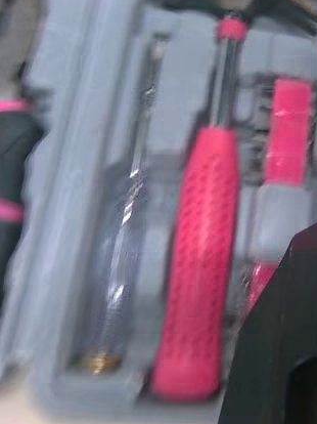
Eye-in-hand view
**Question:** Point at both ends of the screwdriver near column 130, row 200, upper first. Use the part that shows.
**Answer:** column 158, row 34 and column 102, row 374

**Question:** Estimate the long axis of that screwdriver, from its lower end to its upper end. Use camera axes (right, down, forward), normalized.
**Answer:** [0.14, -0.98, 0.12]

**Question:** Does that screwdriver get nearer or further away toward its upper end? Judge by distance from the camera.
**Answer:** further away

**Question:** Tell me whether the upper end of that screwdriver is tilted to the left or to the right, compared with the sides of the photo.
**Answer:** right

